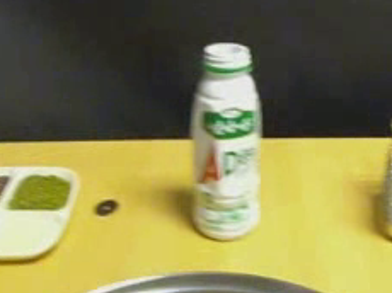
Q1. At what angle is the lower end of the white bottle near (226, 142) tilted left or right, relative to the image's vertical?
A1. Left by 1 deg

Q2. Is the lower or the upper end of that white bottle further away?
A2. The lower end

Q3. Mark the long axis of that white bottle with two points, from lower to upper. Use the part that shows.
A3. (226, 241) and (228, 43)

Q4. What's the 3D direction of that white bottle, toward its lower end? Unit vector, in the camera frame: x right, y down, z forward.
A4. x=0.02, y=0.93, z=0.38

